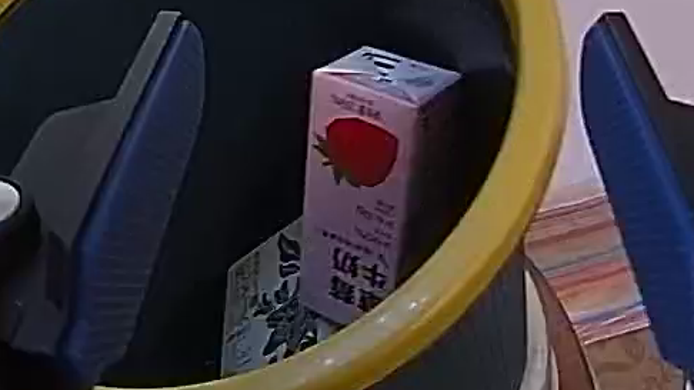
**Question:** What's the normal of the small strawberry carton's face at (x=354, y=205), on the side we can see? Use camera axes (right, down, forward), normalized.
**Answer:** x=-0.55, y=0.45, z=-0.70

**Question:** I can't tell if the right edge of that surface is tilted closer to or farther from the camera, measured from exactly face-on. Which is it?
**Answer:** Closer.

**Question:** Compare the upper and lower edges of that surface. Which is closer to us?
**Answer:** Upper.

